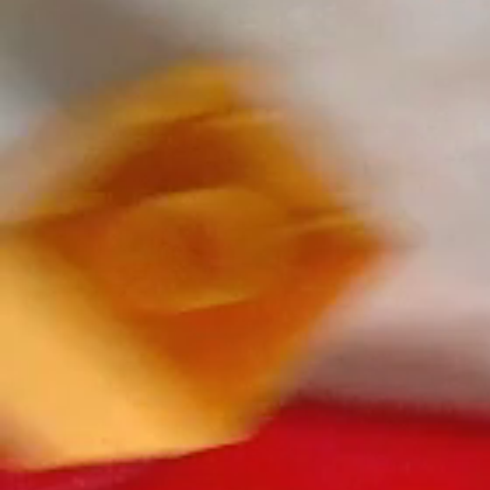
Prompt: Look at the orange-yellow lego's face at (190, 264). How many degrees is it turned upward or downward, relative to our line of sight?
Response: upward by 10 degrees

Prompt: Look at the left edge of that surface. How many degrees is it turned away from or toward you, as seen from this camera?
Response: toward me by 29 degrees

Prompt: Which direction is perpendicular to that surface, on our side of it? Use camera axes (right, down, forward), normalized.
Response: x=0.51, y=-0.16, z=-0.85

